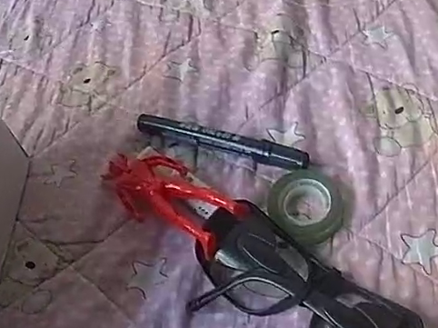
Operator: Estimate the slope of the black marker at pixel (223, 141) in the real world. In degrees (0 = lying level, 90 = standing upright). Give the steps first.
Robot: Ends: right (309, 163); left (136, 121)
Axis, left to right (right, down, forward): [0.88, 0.22, -0.42]
Up: [-0.20, -0.64, -0.74]
Result: 0°.
